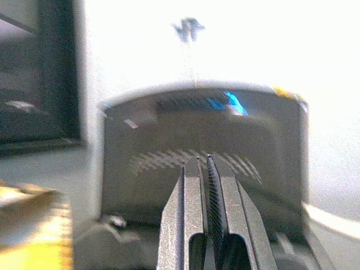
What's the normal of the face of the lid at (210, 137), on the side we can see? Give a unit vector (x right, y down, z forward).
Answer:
[-0.28, 0.05, -0.96]
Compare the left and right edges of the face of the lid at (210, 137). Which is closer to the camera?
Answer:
Right
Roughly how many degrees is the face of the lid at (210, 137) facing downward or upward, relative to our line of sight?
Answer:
Down by 4°
